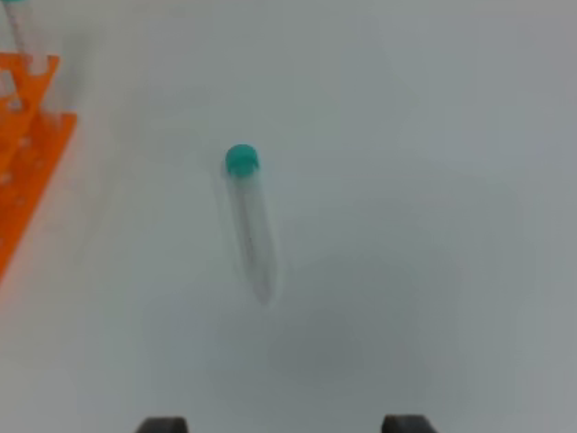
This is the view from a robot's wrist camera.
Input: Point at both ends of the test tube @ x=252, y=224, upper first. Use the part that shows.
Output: x=238, y=145 and x=267, y=303
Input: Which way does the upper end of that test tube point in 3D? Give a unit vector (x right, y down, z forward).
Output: (-0.17, -0.74, 0.65)
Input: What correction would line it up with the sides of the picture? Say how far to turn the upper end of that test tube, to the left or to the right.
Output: turn it 10° right
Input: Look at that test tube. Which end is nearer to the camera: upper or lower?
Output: lower
